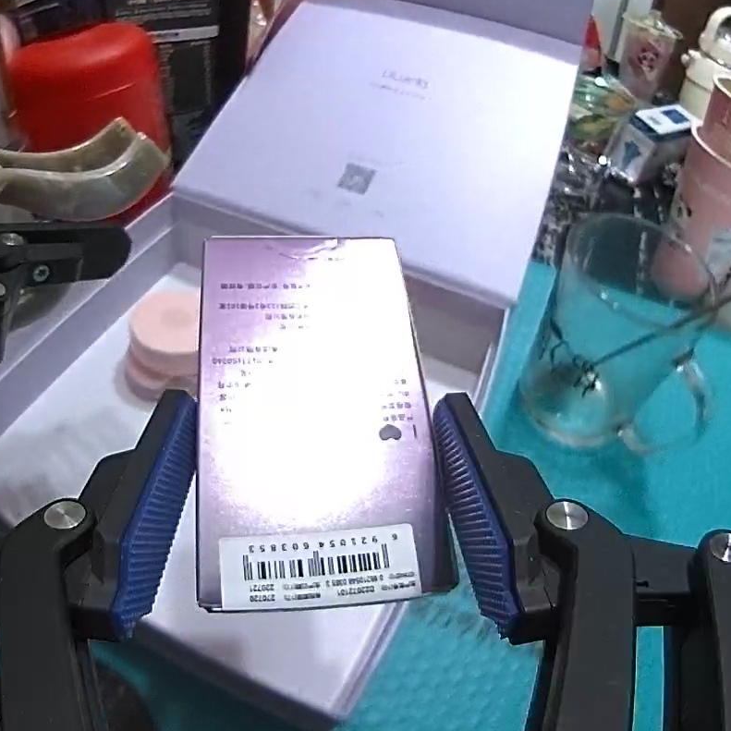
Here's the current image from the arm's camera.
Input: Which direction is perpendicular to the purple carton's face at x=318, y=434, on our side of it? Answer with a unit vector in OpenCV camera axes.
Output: x=0.18, y=-0.47, z=-0.86
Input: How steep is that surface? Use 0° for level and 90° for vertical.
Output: 11 deg.
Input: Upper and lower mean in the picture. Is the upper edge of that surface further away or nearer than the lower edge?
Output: Further away.
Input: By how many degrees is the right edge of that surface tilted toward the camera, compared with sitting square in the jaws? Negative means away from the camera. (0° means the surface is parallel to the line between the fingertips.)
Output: -6
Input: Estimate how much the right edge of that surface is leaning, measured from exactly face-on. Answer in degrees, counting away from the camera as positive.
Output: 7
